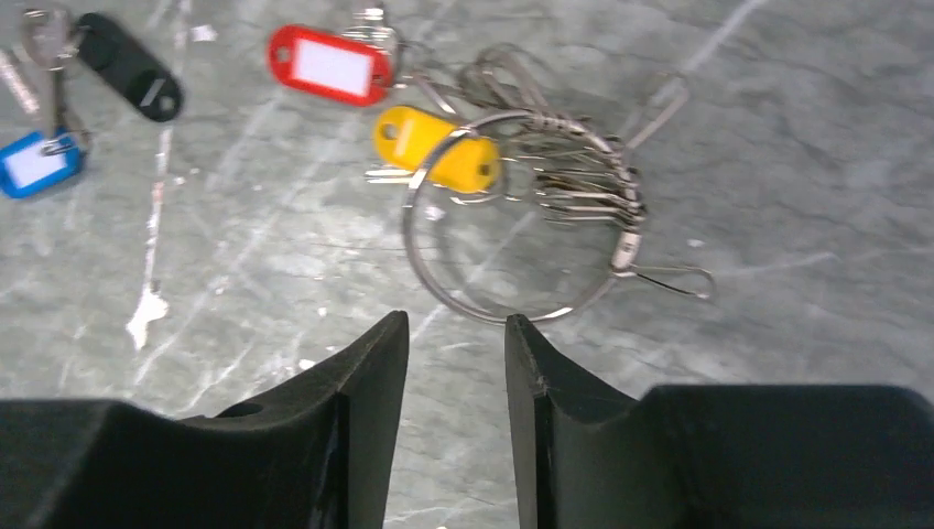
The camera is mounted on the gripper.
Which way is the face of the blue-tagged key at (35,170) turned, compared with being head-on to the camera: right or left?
Left.
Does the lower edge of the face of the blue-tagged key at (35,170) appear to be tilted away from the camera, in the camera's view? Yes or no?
Yes.
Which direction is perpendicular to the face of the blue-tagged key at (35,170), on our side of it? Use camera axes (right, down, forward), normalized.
(-0.21, 0.26, -0.94)
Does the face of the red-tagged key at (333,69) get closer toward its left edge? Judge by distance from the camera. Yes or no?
No.
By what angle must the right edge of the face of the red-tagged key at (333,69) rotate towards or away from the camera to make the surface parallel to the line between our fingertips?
Turn it away from the camera by 11°.
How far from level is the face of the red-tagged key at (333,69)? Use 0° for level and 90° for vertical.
3°.
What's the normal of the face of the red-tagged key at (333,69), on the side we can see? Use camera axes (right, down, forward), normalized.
(-0.22, 0.27, -0.94)
